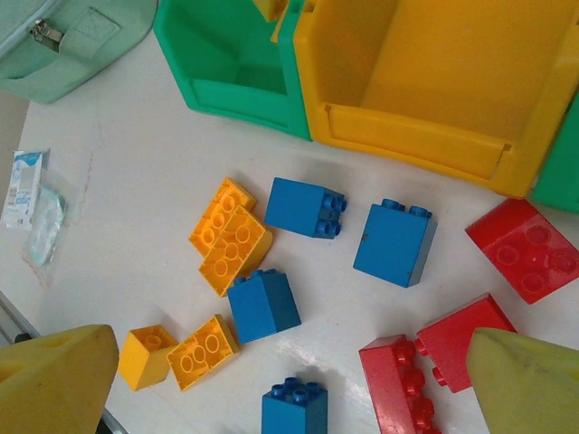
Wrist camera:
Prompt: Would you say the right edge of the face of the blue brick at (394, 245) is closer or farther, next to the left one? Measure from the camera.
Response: closer

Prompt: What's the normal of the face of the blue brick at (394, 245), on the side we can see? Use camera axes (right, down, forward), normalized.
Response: (-0.50, -0.09, -0.86)

